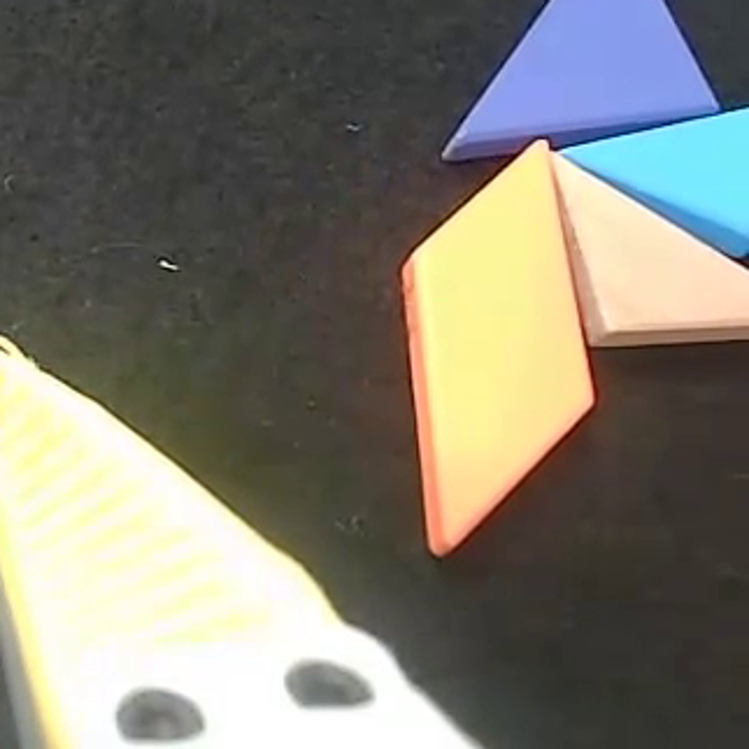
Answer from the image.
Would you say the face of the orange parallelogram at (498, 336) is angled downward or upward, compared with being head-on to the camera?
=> upward
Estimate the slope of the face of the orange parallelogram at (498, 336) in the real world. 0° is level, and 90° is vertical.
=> 0°
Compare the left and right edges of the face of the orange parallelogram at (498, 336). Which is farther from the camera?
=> the right edge
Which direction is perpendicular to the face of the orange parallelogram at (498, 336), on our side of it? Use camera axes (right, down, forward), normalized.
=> x=0.24, y=-0.33, z=-0.92
